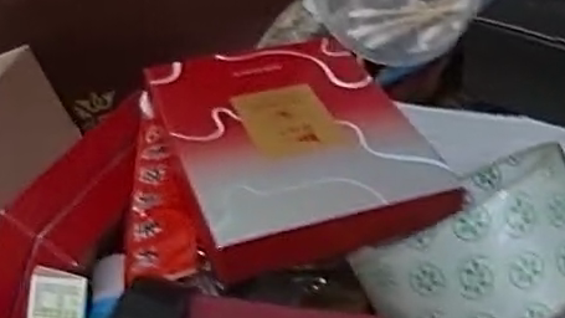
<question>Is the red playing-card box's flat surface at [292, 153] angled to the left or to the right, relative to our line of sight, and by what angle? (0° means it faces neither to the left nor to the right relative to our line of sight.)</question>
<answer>0 degrees</answer>
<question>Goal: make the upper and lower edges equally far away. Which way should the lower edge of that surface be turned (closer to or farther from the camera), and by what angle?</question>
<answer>turn it farther from the camera by 56 degrees</answer>
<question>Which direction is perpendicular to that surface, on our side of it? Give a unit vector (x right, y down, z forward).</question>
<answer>x=-0.01, y=-0.82, z=-0.57</answer>
